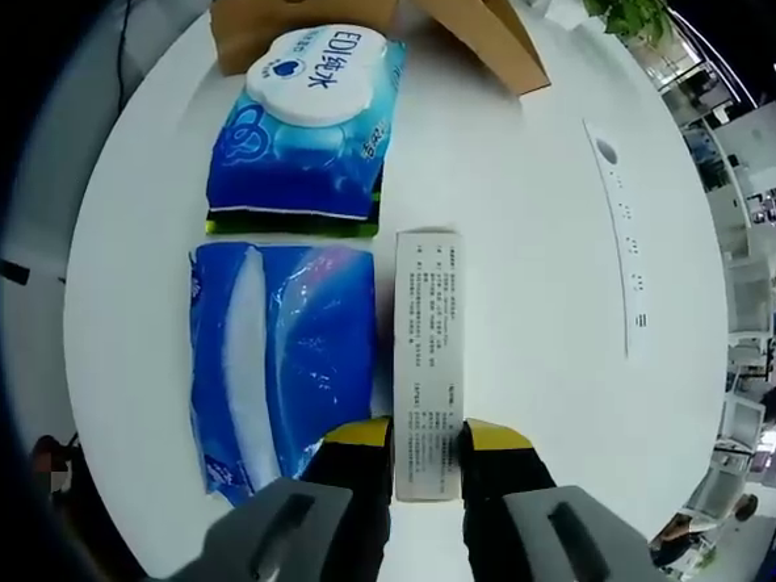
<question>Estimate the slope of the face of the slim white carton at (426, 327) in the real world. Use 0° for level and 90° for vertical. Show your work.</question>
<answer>Normal (right, down, forward): x=-0.10, y=-0.12, z=-0.99
Up: x=0.15, y=-0.13, z=-0.98
Result: 14°</answer>
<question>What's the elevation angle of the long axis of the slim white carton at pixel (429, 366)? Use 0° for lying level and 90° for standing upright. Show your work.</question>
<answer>Ends: lower (429, 501); upper (429, 229)
Axis, upper to lower (right, down, forward): x=-0.02, y=0.99, z=-0.17
Up: x=0.15, y=-0.13, z=-0.98
Result: 2°</answer>
